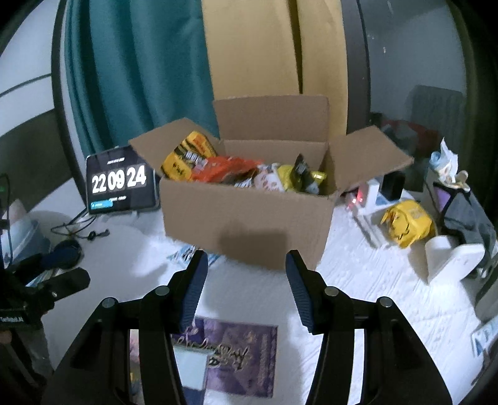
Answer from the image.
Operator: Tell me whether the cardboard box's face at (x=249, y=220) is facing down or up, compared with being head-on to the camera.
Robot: Down.
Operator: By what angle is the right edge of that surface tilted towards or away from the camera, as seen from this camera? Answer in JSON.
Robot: {"direction": "towards", "degrees": 21}
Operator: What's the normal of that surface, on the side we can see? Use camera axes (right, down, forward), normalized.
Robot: x=-0.33, y=0.30, z=-0.90
